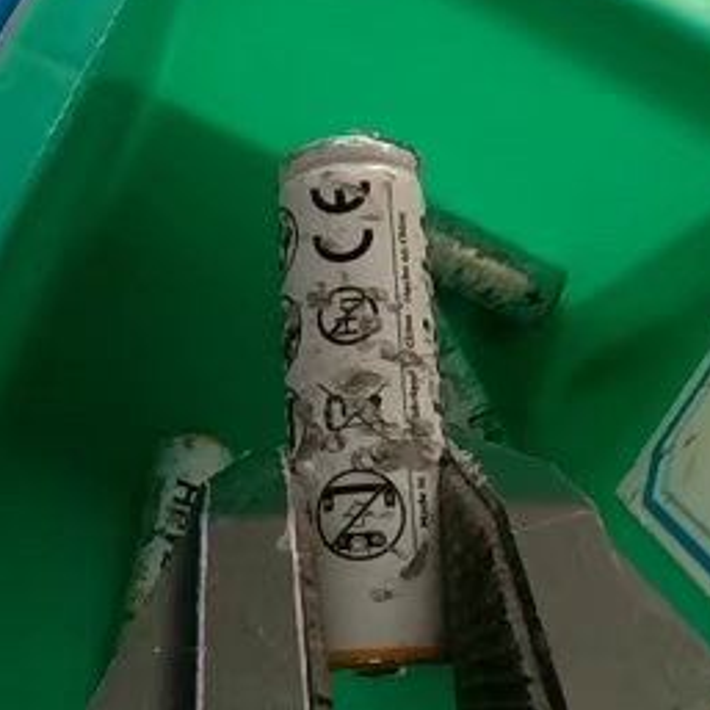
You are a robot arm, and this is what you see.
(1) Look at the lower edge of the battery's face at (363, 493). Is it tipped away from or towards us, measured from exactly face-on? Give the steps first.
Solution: Normal (right, down, forward): [-0.06, -0.59, -0.81]
Result: Towards.
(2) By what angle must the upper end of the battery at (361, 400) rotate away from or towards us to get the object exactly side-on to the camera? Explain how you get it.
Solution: Ends: upper (342, 136); lower (379, 665)
Axis, lower to upper (right, down, forward): [-0.06, -0.83, 0.55]
Result: Turn it 33° towards us.
